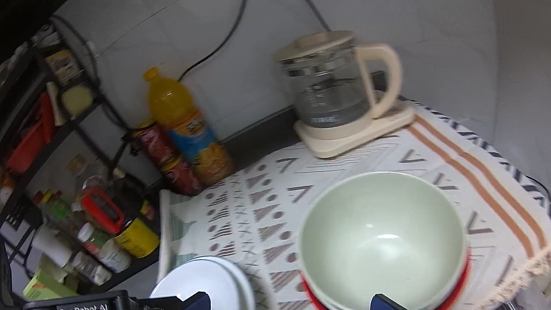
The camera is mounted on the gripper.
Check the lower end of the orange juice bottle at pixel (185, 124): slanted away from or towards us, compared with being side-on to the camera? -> away
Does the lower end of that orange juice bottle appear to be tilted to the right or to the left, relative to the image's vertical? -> right
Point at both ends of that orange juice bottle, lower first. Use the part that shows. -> (223, 179) and (148, 70)
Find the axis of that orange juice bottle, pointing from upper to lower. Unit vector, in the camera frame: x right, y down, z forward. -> x=0.42, y=0.80, z=0.44
